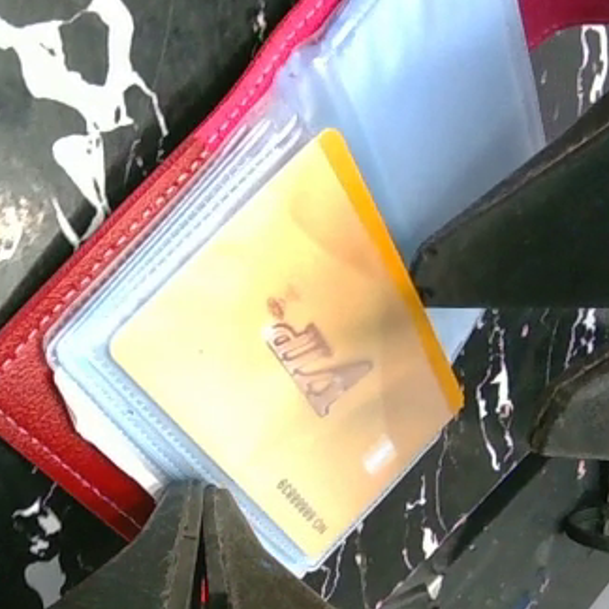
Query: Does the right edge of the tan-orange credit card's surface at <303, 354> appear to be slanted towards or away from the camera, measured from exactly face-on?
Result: away from the camera
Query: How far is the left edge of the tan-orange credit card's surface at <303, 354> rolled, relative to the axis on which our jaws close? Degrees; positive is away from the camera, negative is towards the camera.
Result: -34
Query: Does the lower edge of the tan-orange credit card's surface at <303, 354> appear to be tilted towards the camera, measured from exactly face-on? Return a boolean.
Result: false
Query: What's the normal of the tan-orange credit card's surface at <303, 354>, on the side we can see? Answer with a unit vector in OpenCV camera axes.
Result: (0.65, 0.28, -0.70)
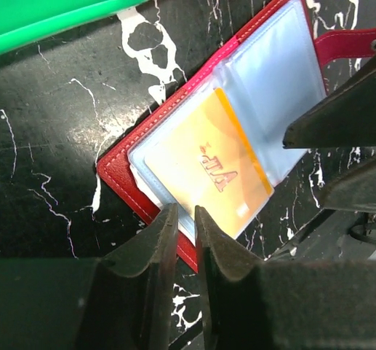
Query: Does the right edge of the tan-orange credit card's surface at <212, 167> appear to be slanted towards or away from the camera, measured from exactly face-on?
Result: away from the camera
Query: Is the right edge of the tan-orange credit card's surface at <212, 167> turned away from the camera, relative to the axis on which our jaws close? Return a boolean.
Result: true
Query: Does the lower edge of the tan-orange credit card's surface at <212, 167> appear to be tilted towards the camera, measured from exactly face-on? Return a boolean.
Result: false
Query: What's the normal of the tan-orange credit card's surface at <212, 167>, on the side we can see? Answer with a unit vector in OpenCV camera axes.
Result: (0.56, 0.25, -0.79)
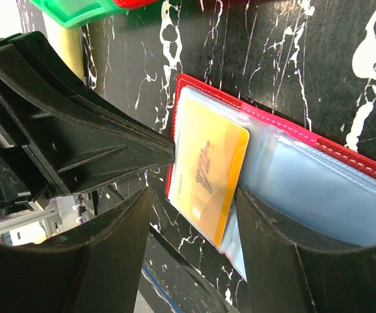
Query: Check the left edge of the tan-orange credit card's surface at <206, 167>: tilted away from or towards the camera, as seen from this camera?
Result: away from the camera
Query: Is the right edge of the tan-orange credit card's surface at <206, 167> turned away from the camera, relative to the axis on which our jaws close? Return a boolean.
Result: false
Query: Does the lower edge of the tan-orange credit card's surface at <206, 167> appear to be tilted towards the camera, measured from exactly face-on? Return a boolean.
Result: false
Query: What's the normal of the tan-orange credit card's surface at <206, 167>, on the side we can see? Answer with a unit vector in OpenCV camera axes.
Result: (-0.77, 0.22, -0.59)
